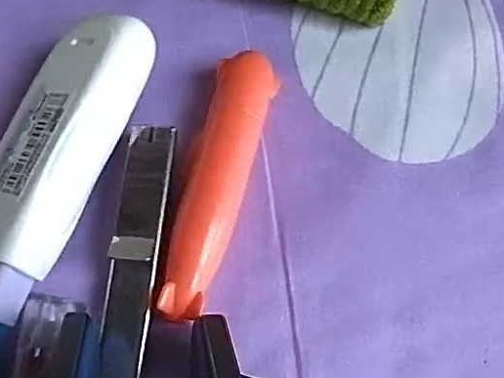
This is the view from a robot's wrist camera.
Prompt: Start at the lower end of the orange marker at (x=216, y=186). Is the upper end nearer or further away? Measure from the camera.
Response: Further away

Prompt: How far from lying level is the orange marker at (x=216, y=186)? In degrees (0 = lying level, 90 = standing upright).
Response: 1°

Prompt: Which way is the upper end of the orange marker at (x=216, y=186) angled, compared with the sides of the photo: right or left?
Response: Right

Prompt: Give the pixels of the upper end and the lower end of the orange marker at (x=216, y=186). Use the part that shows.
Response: (x=256, y=51) and (x=174, y=321)

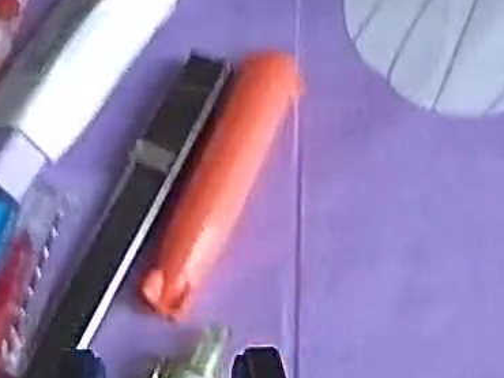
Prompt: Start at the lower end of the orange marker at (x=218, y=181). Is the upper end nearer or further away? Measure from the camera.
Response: Further away

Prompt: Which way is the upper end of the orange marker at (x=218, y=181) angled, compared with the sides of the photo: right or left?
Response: Right

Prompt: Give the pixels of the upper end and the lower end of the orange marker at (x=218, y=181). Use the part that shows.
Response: (x=279, y=49) and (x=157, y=313)

